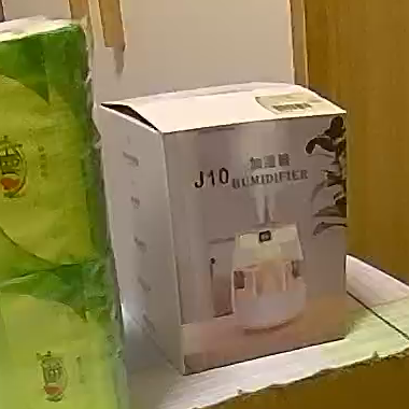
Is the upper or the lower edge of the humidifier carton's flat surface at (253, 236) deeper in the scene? Lower.
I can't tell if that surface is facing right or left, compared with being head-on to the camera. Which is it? Right.
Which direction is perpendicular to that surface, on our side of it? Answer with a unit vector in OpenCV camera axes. (0.39, 0.26, -0.88)
